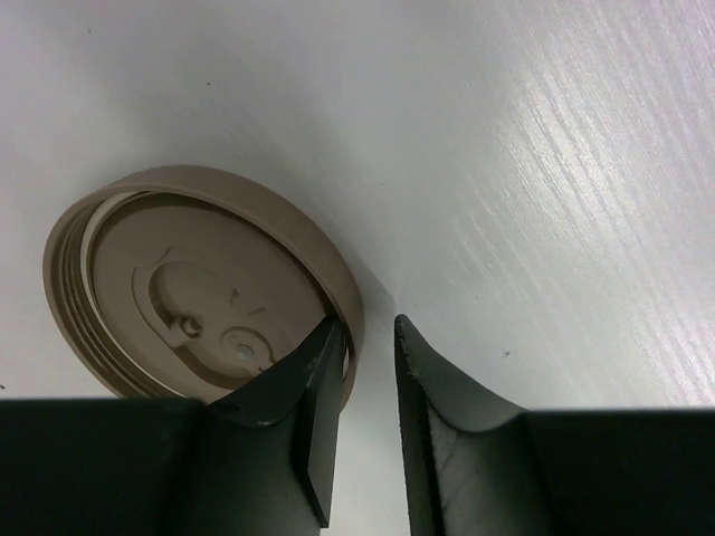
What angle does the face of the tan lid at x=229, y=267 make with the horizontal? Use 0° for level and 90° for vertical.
2 degrees
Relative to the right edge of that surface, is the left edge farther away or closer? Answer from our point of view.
farther away
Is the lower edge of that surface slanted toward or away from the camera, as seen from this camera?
away
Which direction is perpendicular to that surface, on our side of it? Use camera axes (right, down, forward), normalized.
(-0.22, 0.54, -0.81)
